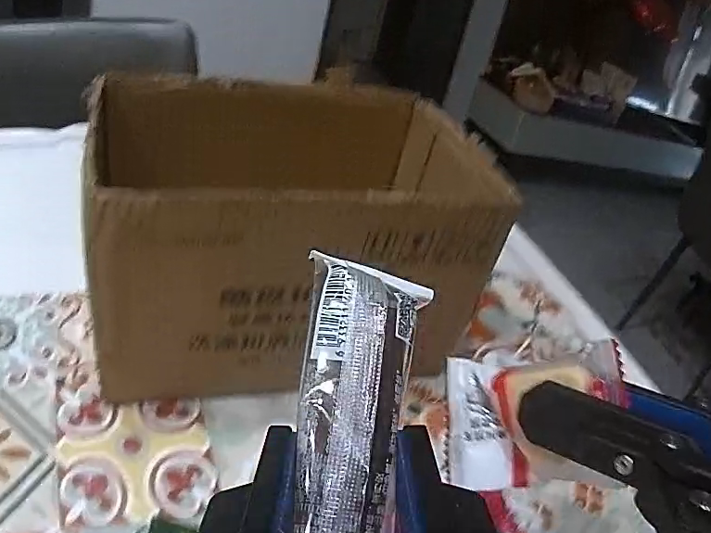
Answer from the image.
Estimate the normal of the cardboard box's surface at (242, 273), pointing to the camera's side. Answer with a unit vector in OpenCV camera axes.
[0.30, 0.65, -0.70]
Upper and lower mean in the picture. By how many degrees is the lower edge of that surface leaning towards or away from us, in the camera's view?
Away by 42°
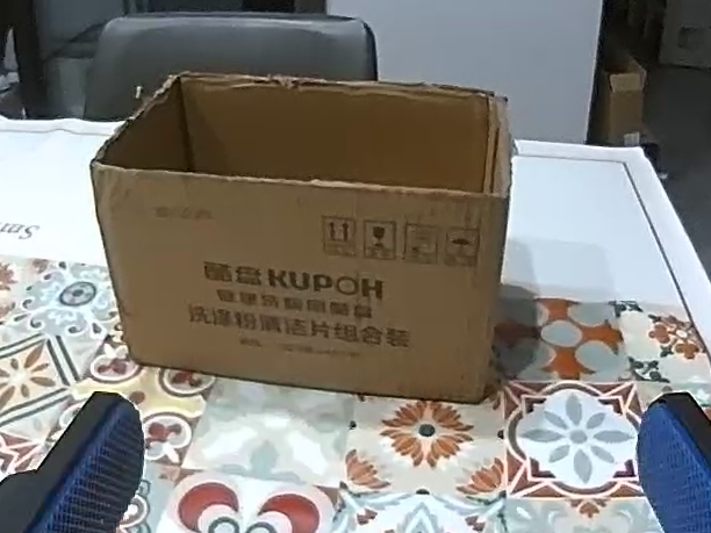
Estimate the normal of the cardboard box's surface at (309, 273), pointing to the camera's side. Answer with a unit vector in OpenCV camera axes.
[-0.16, 0.59, -0.79]
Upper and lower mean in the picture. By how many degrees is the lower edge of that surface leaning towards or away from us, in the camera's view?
Away by 38°
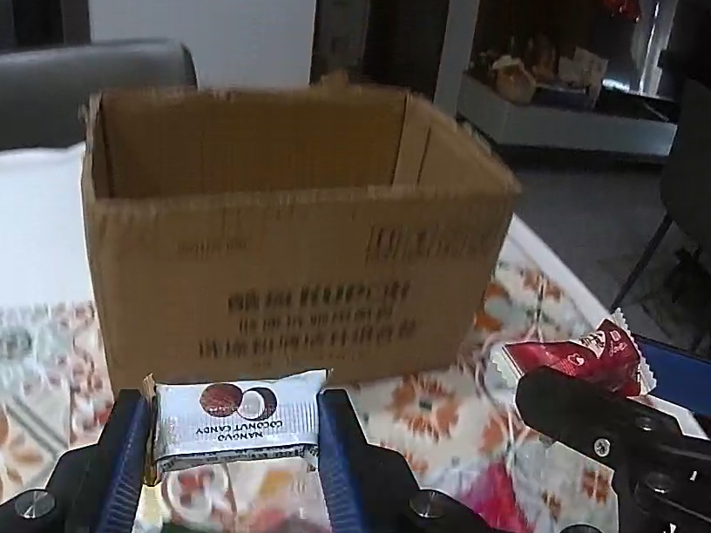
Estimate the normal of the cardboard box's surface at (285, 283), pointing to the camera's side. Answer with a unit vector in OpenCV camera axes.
[0.32, 0.63, -0.70]
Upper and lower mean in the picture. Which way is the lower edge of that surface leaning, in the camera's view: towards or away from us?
Away
